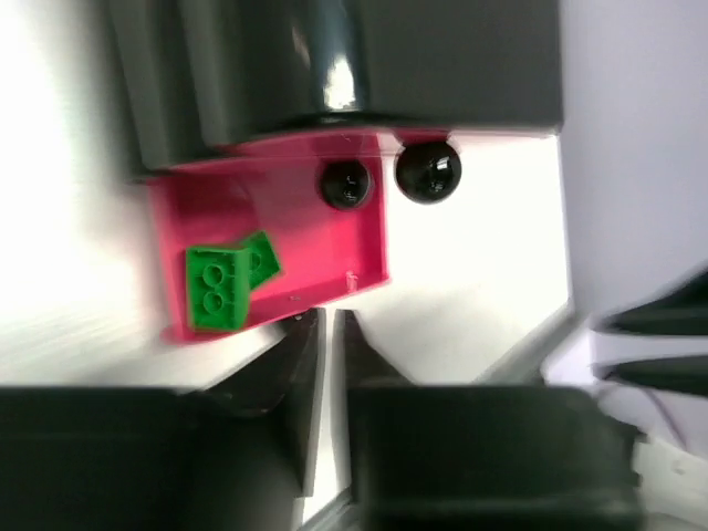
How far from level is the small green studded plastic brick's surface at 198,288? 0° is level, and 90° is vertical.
32°
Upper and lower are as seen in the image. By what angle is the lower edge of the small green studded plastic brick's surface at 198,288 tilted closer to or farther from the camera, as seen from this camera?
Farther by 6°
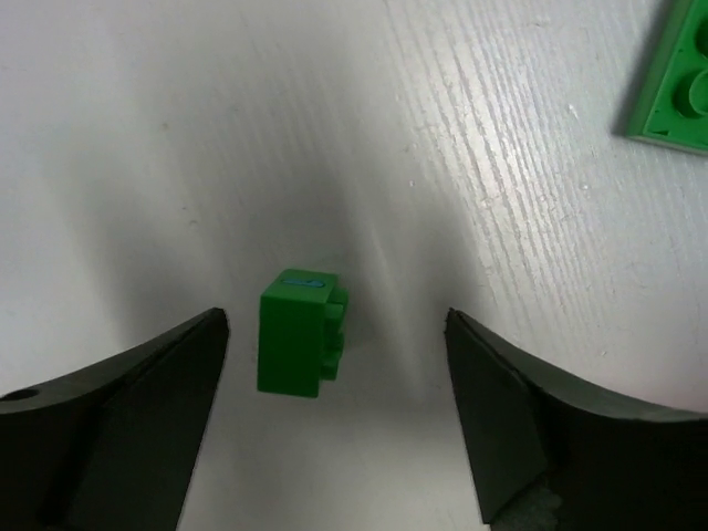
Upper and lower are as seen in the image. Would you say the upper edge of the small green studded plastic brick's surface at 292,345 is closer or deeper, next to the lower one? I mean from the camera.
Closer
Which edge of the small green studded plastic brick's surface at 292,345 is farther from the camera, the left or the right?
Left
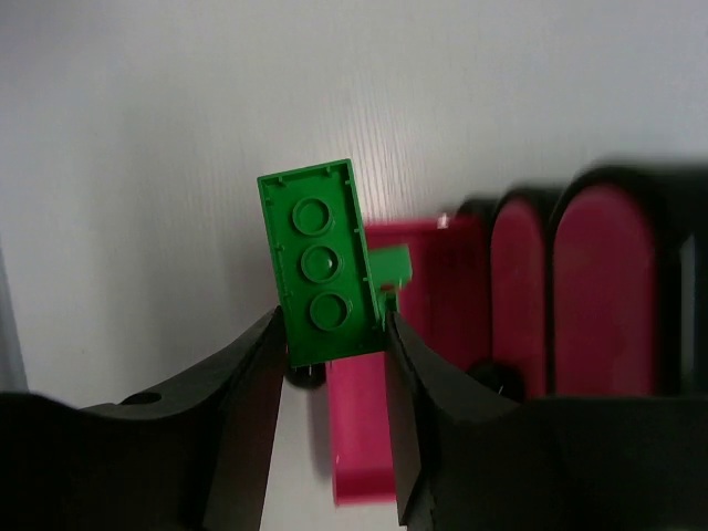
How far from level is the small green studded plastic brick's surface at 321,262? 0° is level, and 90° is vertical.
6°
